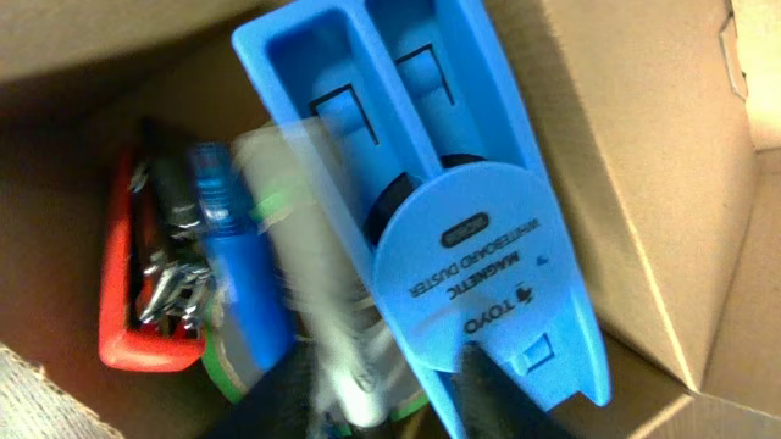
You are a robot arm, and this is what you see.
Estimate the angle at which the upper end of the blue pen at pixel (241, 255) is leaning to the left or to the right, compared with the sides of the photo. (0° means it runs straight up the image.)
19° to the left
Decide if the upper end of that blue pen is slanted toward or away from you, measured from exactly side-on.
toward me
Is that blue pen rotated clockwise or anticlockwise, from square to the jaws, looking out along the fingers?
anticlockwise
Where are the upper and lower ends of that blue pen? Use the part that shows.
(204, 143) and (278, 365)
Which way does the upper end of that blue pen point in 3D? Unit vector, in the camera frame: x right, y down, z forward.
[-0.22, -0.95, -0.24]
